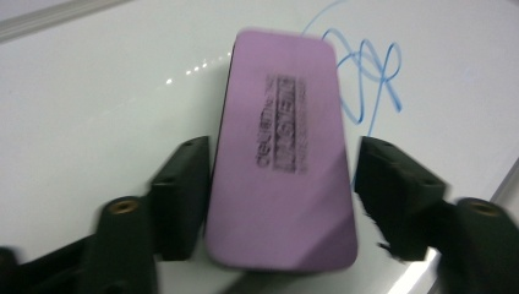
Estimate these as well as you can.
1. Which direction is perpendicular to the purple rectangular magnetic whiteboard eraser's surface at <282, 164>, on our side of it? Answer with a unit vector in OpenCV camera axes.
(0.09, -0.44, -0.90)
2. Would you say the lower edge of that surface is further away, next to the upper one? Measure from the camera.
Nope
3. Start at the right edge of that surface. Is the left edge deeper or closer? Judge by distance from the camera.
Closer
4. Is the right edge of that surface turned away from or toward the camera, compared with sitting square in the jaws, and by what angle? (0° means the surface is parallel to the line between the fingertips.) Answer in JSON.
{"direction": "away", "degrees": 5}
